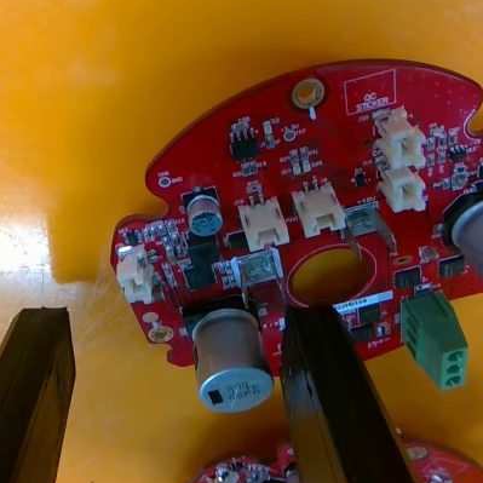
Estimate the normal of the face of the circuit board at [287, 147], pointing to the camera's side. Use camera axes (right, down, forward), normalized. (0.17, 0.69, -0.70)
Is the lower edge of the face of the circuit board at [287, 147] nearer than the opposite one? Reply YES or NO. NO
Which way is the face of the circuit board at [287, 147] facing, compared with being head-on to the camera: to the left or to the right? to the right
